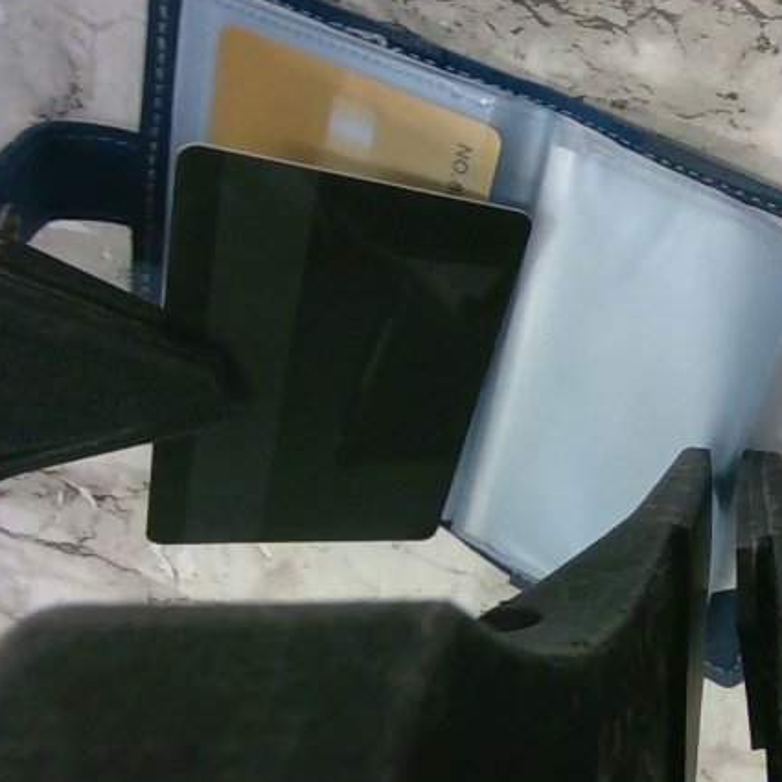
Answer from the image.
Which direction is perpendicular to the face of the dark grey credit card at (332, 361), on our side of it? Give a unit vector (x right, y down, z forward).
(0.08, 0.51, -0.85)
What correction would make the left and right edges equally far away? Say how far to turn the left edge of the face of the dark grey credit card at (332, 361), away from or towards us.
Turn it away from us by 2°.
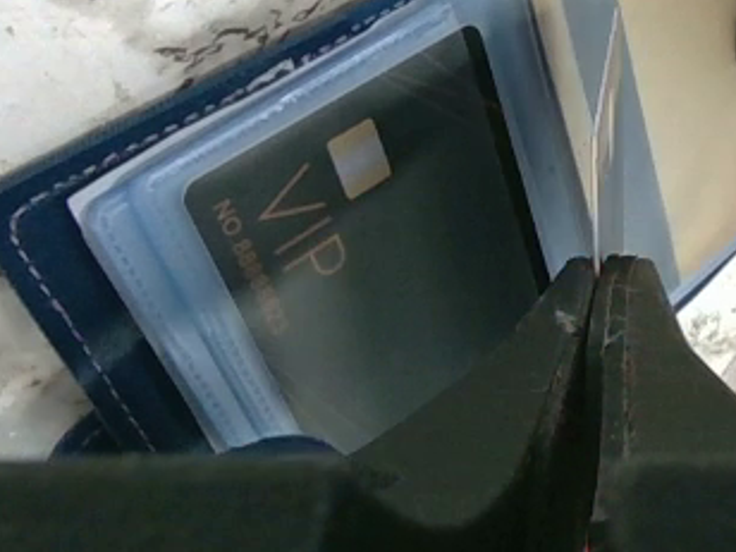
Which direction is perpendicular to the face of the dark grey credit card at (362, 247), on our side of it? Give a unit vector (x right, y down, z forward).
(0.52, 0.34, -0.78)
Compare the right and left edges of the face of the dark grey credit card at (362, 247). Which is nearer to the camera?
Left.
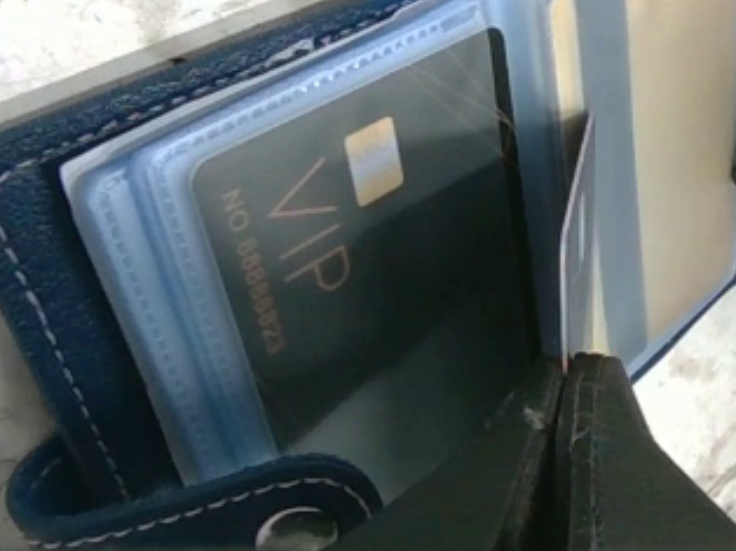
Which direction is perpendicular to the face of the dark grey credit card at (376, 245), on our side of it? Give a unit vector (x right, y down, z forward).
(0.62, 0.29, -0.73)
